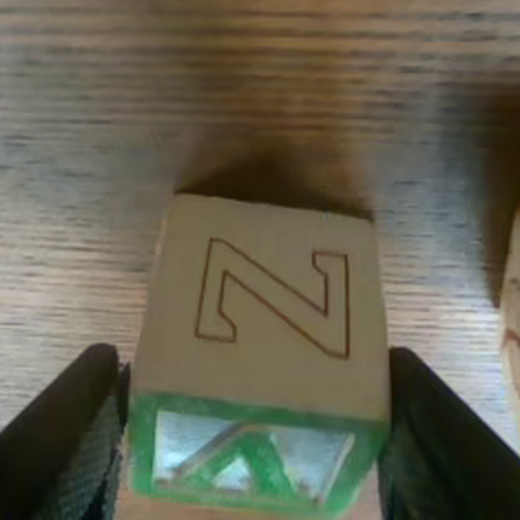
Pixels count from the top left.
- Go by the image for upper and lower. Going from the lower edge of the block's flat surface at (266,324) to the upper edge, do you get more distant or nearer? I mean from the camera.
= more distant
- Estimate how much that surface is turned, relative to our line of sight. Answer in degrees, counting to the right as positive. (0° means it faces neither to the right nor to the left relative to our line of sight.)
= 6
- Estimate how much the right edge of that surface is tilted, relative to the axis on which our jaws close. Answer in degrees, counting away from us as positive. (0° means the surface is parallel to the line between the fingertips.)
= 4
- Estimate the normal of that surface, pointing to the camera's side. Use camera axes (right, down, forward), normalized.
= x=0.09, y=-0.61, z=-0.79
